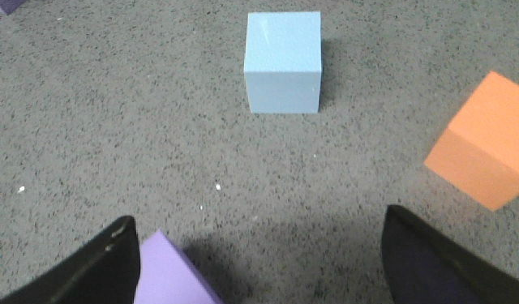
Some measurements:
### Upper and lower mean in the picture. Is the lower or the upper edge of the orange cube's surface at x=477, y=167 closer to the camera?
the upper edge

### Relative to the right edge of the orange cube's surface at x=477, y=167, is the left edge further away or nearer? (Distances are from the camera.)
further away

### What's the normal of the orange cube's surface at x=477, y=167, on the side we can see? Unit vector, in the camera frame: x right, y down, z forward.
(-0.68, 0.68, -0.26)

